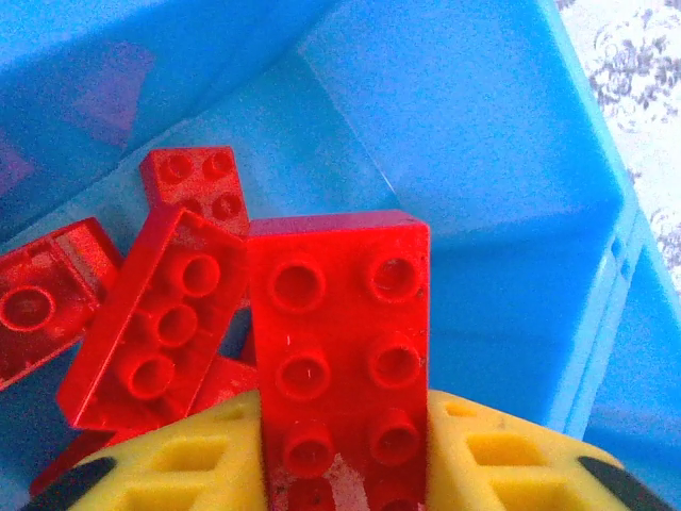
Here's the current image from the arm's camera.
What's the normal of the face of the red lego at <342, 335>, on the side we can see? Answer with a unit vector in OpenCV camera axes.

[0.10, 0.18, -0.98]

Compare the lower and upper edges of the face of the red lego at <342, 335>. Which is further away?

Lower.

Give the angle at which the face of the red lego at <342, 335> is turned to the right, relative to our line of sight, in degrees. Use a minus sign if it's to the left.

6

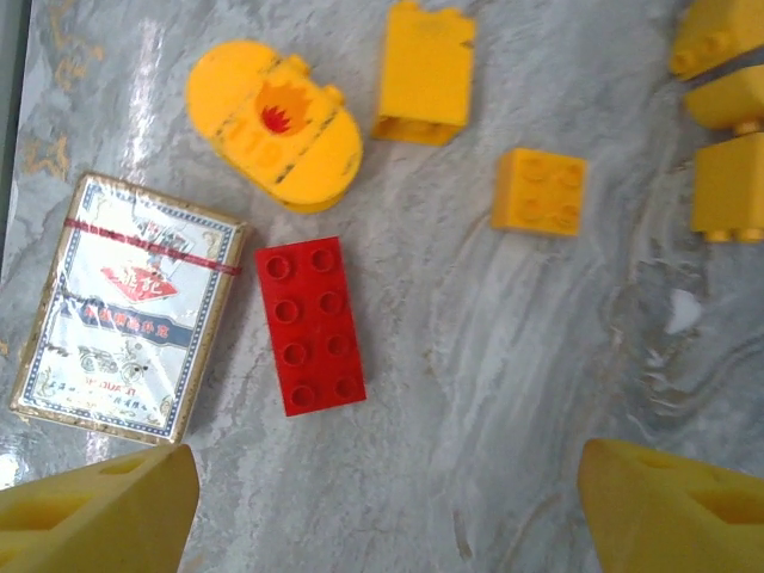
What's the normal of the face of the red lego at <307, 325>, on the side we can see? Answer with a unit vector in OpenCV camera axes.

[0.17, 0.05, -0.98]

